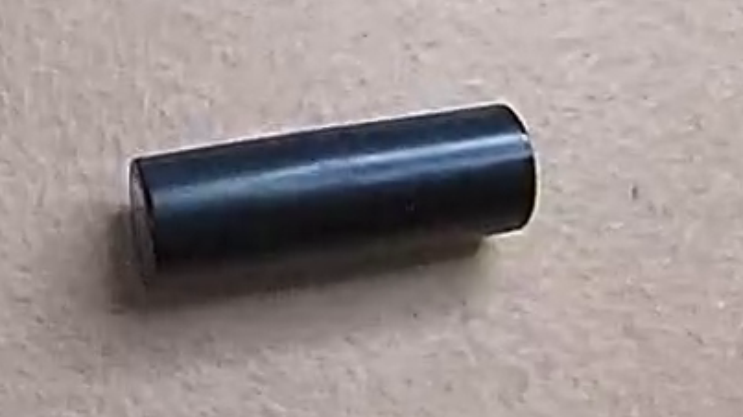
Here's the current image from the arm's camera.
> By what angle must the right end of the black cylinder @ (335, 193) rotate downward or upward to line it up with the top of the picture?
Turn it 10° down
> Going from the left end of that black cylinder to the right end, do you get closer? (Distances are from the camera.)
Nope
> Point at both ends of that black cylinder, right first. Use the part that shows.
(536, 156) and (132, 228)
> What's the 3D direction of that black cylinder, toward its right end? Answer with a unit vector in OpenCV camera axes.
(0.92, -0.16, 0.34)
